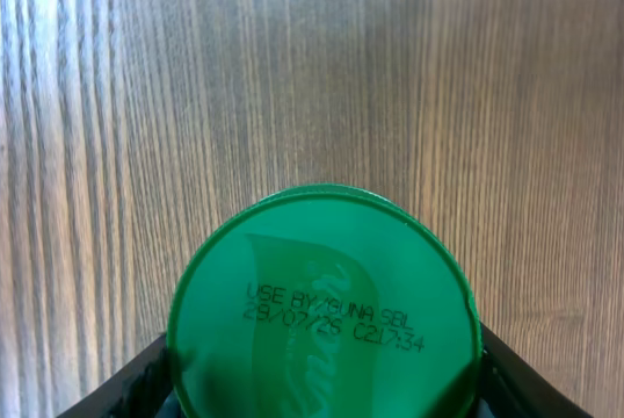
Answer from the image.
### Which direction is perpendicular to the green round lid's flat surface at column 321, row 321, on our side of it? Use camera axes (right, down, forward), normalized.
[-0.03, 0.11, -0.99]

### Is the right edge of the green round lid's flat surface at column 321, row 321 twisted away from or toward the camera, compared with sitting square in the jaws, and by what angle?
0 degrees

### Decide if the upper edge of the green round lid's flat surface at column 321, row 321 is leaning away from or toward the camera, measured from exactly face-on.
toward

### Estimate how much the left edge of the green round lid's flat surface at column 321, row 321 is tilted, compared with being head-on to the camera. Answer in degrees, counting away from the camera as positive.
0

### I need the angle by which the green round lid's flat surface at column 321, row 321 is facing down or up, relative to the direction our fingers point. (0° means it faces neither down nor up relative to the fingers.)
19 degrees up

